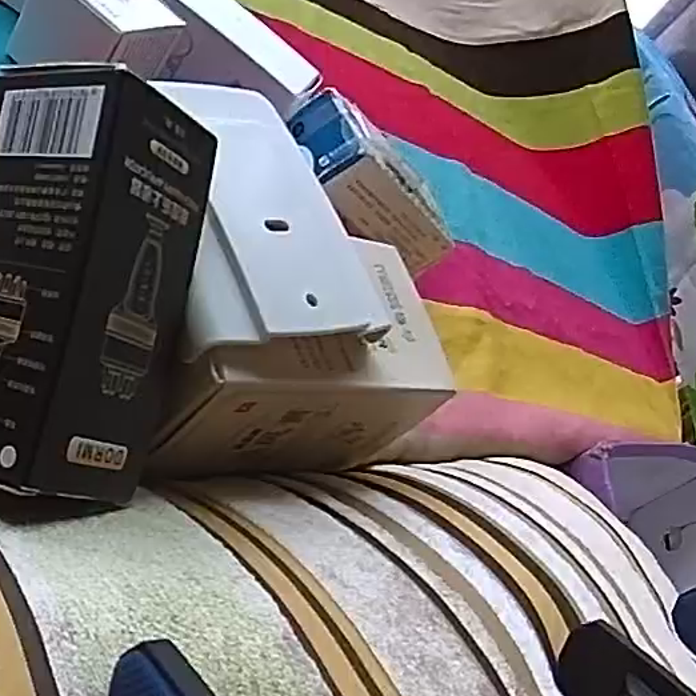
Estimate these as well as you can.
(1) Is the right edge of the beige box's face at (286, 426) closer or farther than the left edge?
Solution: Farther
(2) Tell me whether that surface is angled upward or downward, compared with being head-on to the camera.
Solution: Down
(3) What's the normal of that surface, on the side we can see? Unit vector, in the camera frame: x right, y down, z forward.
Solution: x=0.44, y=0.79, z=-0.43
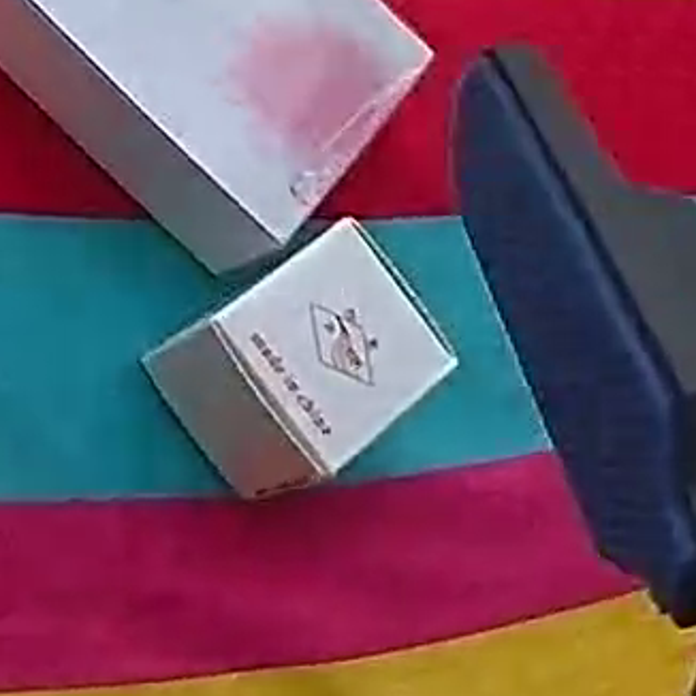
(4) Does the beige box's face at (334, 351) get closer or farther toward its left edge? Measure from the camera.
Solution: Closer
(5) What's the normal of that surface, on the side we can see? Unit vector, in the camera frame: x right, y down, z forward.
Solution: x=0.47, y=-0.17, z=-0.86
